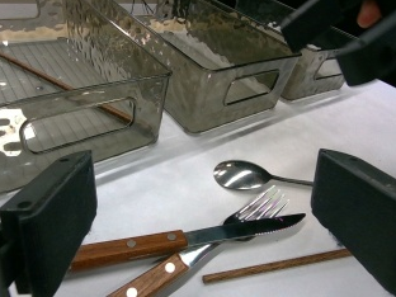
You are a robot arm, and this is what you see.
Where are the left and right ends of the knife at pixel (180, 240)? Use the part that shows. (70, 260) and (286, 221)
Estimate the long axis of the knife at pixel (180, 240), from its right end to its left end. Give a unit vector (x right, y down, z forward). (-0.92, 0.05, -0.39)
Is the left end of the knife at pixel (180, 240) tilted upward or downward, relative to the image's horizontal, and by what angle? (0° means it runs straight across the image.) 10° down.
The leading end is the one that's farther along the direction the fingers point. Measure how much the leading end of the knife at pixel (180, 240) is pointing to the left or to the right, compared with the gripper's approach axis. 70° right.
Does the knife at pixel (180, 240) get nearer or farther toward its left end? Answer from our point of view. Nearer.
